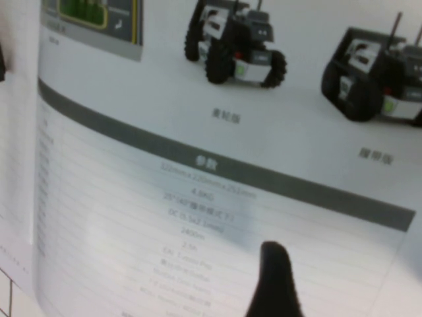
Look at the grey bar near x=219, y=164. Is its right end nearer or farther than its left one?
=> nearer
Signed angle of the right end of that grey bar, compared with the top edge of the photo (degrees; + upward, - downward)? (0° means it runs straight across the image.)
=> -18
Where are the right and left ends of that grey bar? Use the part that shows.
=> x=411, y=226 and x=31, y=102
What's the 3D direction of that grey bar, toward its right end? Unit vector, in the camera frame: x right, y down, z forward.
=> (0.91, 0.29, -0.30)
